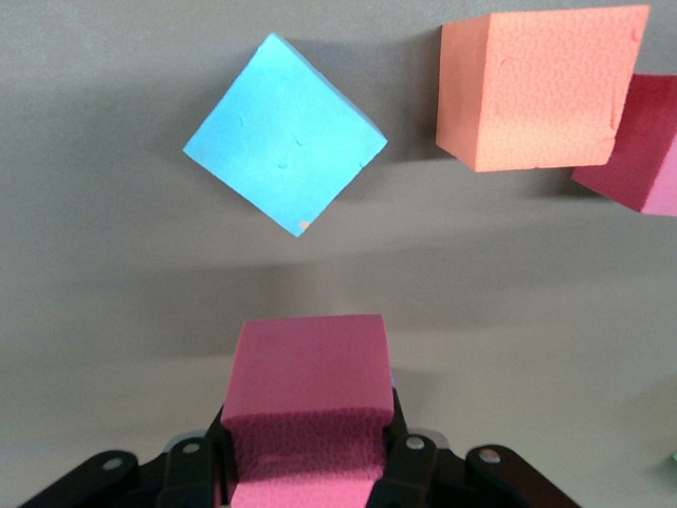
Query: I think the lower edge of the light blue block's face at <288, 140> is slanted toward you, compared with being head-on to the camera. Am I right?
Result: no
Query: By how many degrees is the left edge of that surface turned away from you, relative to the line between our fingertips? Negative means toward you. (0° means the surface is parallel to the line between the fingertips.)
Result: -2
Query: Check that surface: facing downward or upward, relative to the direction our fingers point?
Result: downward
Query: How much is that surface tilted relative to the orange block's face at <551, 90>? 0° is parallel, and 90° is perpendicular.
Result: 1 deg
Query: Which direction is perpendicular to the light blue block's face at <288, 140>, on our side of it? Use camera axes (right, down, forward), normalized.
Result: [0.05, 0.46, -0.89]
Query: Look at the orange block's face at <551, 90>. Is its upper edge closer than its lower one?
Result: yes
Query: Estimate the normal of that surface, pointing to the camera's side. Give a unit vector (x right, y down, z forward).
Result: [0.03, 0.45, -0.89]
